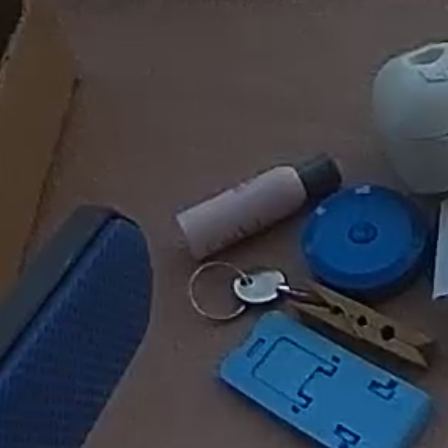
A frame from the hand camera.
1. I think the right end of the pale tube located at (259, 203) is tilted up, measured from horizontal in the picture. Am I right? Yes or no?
yes
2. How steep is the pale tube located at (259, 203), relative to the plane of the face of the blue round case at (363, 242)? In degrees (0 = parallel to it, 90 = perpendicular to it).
4°
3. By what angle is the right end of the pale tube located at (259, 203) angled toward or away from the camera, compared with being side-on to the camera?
away from the camera by 6°
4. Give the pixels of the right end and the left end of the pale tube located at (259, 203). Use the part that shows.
(336, 166) and (182, 239)
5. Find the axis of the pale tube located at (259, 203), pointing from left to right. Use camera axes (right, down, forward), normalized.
(0.90, -0.43, 0.06)
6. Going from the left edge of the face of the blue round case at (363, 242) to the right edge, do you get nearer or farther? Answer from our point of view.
nearer
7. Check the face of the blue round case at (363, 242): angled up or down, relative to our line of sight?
up
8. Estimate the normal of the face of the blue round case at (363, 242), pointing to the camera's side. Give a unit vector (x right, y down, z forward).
(-0.29, -0.56, -0.78)
